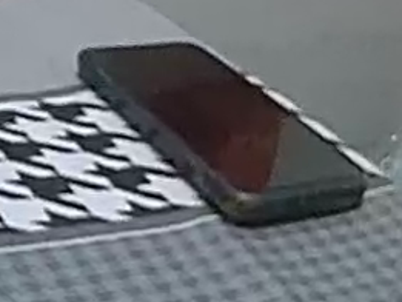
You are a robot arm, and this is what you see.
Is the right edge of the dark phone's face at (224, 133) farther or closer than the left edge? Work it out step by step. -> Normal (right, down, forward): (0.14, -0.90, -0.42)
Result: Farther.
